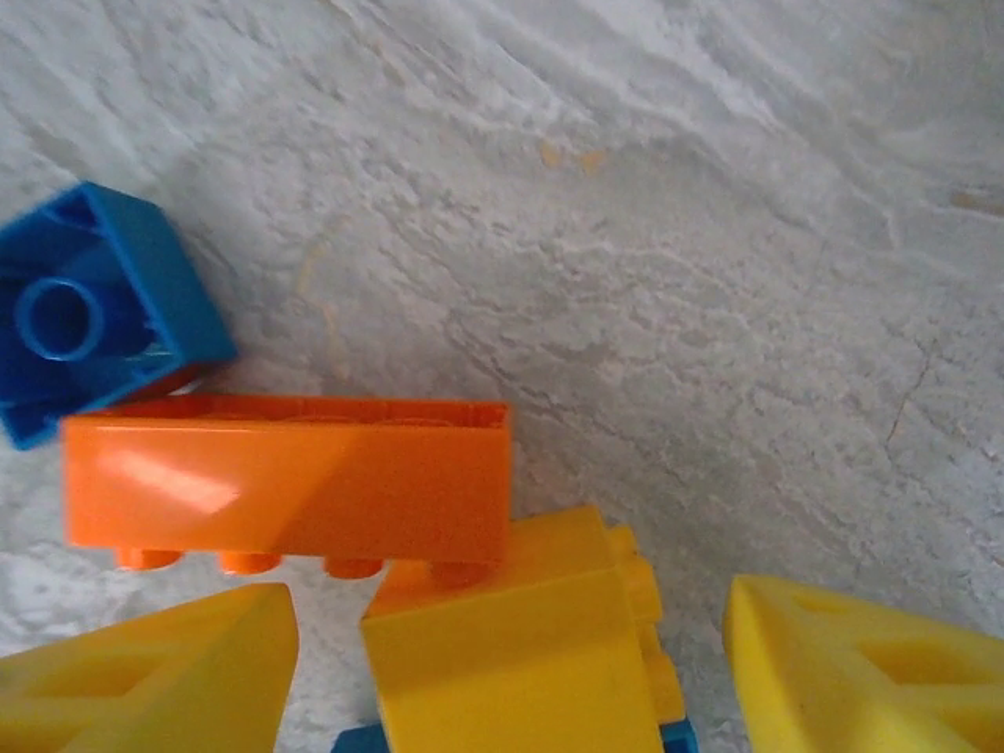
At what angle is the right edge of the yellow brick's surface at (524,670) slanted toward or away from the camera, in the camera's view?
0°
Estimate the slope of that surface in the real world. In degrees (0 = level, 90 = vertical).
1°
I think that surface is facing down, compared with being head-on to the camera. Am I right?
yes
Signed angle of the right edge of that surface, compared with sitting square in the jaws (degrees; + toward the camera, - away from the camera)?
2
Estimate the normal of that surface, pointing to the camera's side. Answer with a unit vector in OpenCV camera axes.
x=-0.04, y=0.09, z=-1.00
